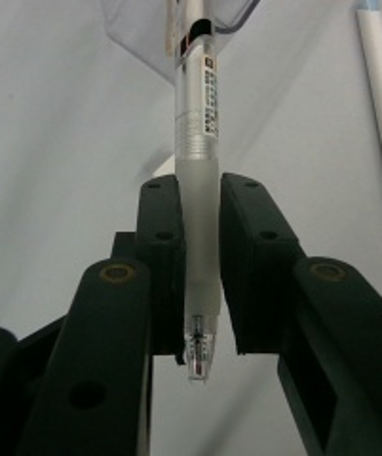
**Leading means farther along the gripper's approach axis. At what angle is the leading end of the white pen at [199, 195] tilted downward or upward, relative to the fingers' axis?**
66 degrees upward

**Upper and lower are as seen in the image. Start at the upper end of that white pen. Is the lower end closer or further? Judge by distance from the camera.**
closer

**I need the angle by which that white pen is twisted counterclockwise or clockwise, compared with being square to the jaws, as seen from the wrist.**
2 degrees counterclockwise

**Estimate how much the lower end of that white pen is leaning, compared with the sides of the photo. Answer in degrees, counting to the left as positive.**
-2

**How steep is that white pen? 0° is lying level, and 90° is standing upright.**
15 degrees

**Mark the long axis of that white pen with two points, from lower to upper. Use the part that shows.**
[205, 379] and [192, 0]

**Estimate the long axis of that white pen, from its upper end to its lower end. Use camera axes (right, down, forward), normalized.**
(0.03, 0.99, -0.11)

